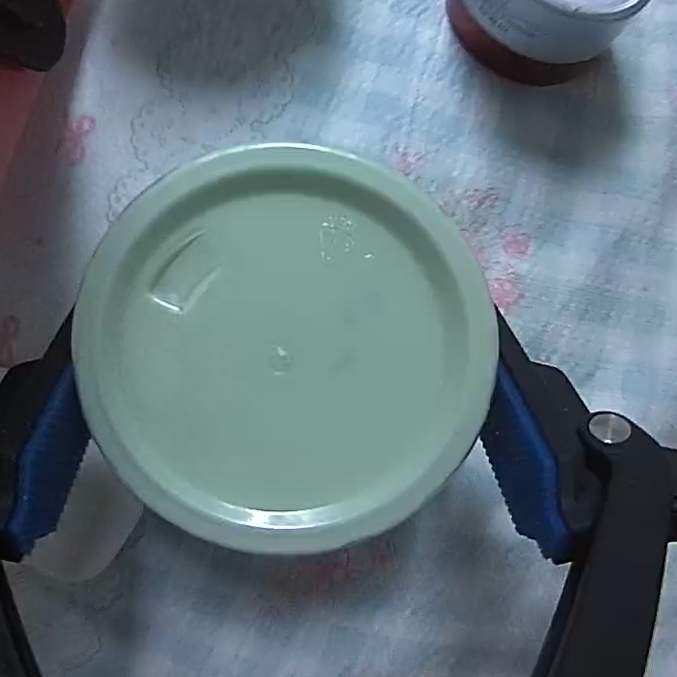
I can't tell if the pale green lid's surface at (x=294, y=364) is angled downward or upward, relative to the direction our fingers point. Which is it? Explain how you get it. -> Normal (right, down, forward): [0.08, -0.06, -1.00]
Fingers: [-0.09, -0.53, 0.84]
Result: Upward
